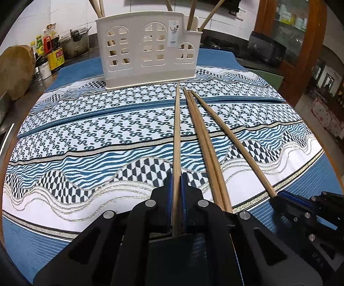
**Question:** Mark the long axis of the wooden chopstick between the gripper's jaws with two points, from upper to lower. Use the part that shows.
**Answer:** (x=177, y=83) and (x=176, y=236)

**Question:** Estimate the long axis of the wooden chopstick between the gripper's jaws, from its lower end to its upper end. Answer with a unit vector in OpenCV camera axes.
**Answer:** [0.03, -0.78, 0.63]

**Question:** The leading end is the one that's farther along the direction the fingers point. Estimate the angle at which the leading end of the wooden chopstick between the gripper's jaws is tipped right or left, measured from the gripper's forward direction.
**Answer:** 1° right.

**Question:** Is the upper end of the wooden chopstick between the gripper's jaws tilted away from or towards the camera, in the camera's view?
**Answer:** Away from the camera.

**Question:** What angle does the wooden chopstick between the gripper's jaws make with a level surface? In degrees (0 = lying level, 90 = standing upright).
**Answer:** 2°.

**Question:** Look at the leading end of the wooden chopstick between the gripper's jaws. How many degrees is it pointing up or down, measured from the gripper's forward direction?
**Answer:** 36° up.

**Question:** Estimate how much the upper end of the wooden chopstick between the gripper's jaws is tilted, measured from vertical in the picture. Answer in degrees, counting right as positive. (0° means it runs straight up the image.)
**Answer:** 1

